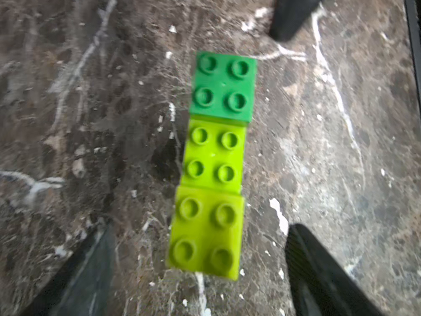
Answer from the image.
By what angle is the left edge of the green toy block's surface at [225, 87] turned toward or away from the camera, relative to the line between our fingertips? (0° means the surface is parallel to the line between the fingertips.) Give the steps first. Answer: Normal (right, down, forward): x=-0.01, y=-0.01, z=-1.00
Line between the fingertips: x=1.00, y=-0.01, z=0.05
Result: away from the camera by 4°
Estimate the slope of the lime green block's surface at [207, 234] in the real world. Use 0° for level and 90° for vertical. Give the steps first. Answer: Normal (right, down, forward): x=0.00, y=-0.07, z=-1.00
Up: x=0.03, y=-0.04, z=-1.00
Result: 2°
